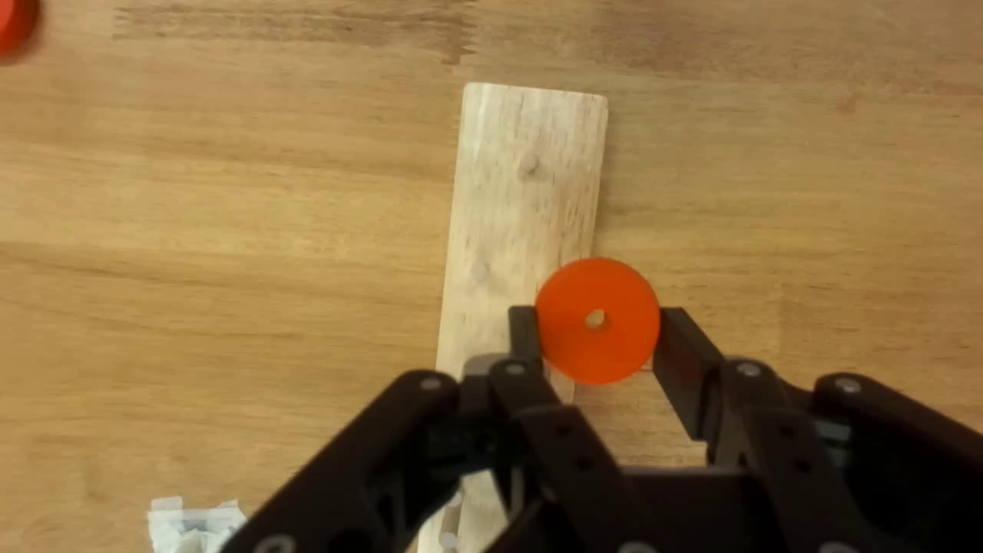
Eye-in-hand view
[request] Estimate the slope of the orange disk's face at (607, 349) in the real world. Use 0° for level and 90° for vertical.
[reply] 9°
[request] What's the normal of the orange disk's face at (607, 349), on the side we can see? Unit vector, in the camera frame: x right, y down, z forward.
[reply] [-0.07, -0.06, -1.00]
